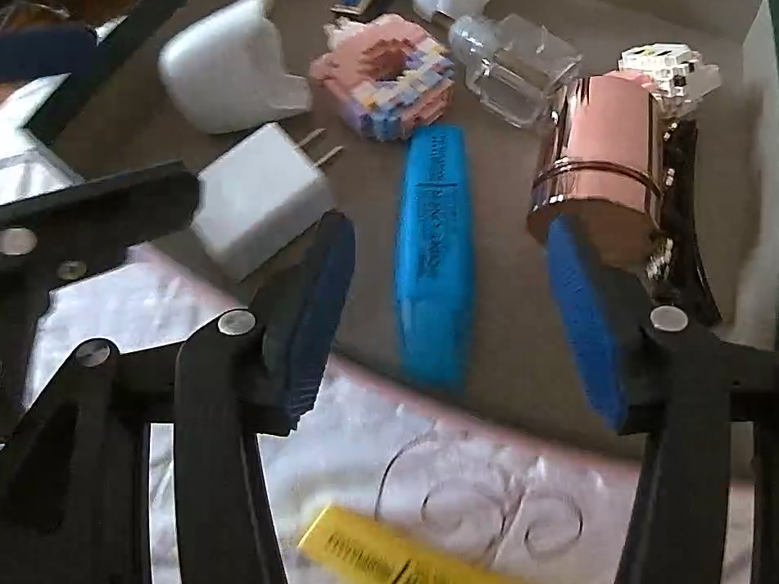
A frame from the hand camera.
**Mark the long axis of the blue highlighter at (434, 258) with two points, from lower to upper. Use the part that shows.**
(434, 389) and (435, 125)

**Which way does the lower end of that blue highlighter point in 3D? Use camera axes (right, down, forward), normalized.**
[-0.05, 0.92, -0.39]

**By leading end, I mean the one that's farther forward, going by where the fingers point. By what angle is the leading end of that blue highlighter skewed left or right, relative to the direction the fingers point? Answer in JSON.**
{"direction": "left", "degrees": 1}

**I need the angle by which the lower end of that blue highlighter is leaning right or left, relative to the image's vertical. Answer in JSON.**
{"direction": "none", "degrees": 0}

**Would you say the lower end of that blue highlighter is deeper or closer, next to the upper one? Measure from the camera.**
closer

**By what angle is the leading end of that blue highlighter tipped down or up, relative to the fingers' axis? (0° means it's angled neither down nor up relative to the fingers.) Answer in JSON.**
{"direction": "up", "degrees": 31}

